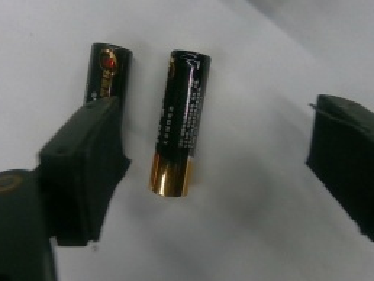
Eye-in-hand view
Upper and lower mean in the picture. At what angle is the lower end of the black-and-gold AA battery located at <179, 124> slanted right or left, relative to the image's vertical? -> Left by 10 degrees.
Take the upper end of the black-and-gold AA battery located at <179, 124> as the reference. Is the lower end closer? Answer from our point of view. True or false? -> False.
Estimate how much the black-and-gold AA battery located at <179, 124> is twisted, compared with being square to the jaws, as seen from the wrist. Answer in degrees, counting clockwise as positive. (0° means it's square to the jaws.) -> 10
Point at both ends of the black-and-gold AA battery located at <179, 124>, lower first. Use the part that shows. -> <166, 196> and <191, 52>
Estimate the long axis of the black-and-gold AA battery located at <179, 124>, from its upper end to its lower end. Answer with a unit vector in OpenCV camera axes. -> [-0.17, 0.97, 0.19]
